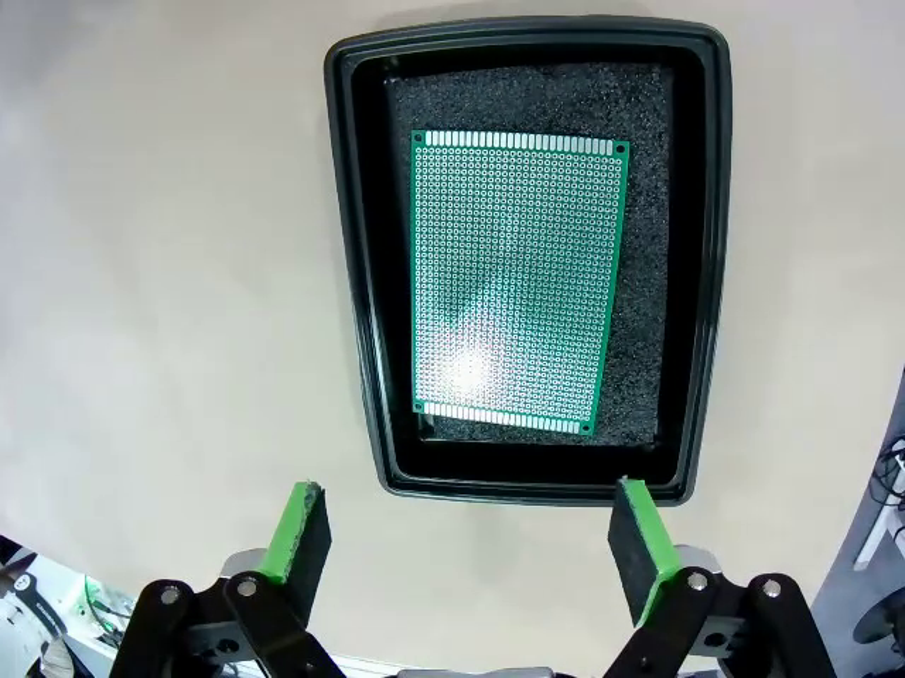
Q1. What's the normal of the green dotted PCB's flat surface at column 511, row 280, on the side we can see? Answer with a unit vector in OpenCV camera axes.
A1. [-0.20, 0.36, -0.91]

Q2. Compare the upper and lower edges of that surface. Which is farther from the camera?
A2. Lower.

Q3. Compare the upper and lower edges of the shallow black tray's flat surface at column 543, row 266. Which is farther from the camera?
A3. Lower.

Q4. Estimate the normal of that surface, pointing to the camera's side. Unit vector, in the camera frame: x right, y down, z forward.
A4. [-0.19, 0.35, -0.92]

